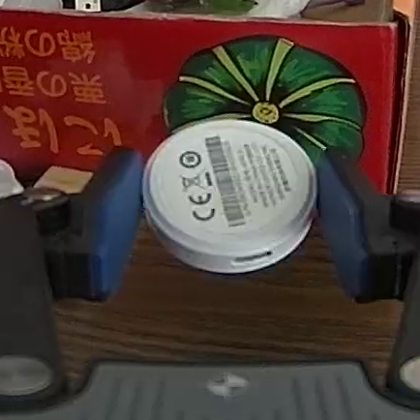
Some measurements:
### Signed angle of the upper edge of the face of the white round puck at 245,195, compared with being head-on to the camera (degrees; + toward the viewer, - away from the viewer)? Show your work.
Normal (right, down, forward): [-0.07, -0.63, -0.77]
Result: -41

